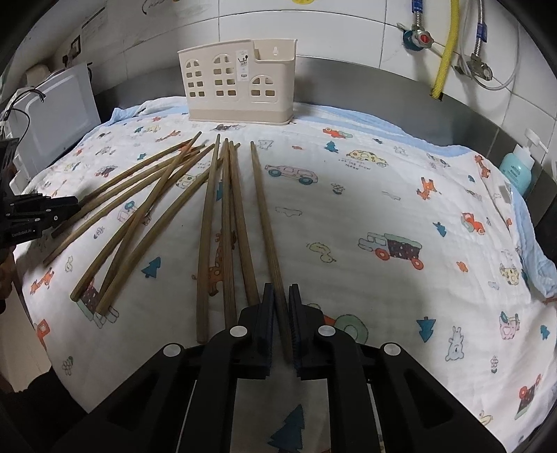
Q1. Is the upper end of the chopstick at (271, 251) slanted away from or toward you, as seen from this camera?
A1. Away

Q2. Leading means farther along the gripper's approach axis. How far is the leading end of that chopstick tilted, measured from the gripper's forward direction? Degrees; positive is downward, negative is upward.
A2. -36

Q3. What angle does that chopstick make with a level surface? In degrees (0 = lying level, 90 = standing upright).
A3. 0 degrees

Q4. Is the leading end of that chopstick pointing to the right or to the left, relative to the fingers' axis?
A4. Left

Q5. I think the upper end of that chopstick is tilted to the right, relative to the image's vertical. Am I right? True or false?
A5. False

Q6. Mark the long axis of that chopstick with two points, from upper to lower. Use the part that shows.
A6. (252, 141) and (291, 361)

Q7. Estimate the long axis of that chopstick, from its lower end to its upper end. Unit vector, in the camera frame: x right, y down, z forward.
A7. x=-0.17, y=-0.73, z=0.66

